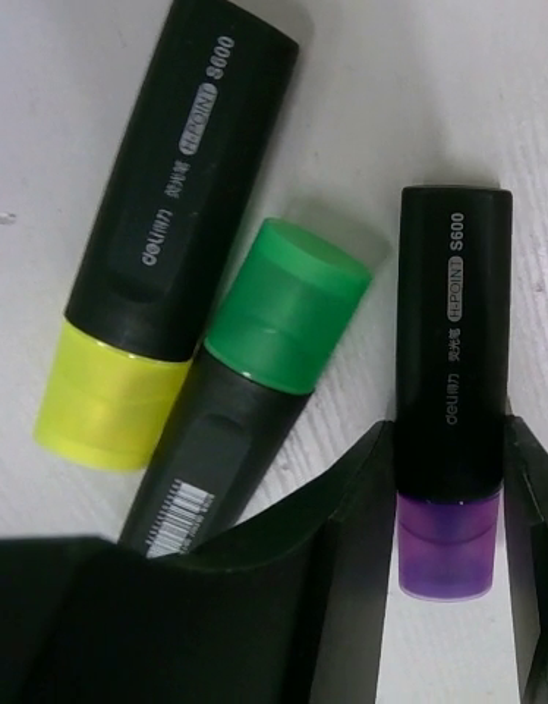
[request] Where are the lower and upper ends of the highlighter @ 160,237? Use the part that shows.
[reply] 82,465 and 240,8
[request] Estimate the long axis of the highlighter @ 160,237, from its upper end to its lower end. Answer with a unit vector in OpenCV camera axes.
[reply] x=-0.35, y=0.86, z=0.37
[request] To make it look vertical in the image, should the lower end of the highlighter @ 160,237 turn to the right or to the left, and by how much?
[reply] Turn it to the right by 19 degrees.
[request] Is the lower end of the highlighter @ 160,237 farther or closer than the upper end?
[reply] Farther.
